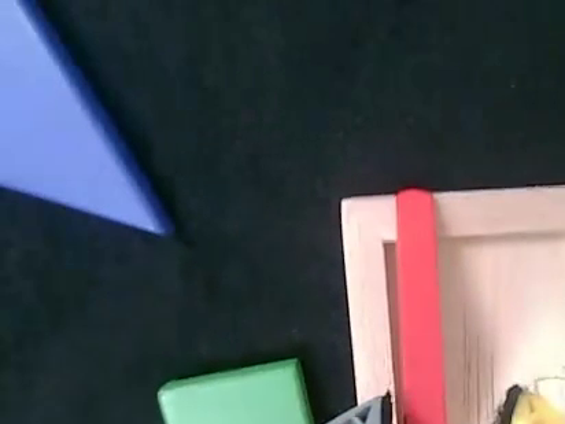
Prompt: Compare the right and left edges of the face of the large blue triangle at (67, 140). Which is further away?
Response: the left edge

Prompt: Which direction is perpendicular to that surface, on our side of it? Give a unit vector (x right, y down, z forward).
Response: x=-0.20, y=0.02, z=-0.98

